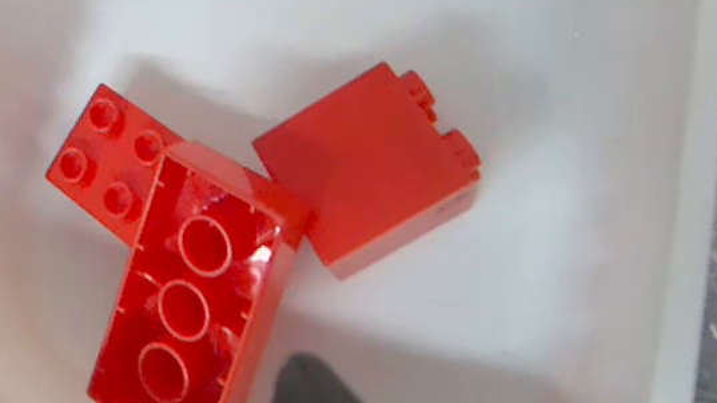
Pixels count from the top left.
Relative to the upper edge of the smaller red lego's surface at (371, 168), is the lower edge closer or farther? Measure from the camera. Closer.
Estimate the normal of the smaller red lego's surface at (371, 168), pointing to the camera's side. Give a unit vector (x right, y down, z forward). x=-0.08, y=-0.14, z=-0.99
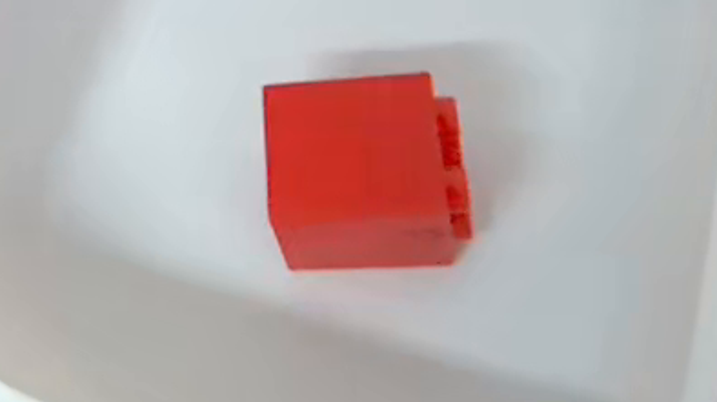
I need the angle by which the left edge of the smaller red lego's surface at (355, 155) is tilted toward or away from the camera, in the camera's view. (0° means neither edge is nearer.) 8° away.
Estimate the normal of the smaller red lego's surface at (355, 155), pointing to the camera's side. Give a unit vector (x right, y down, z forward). x=-0.12, y=-0.34, z=-0.93
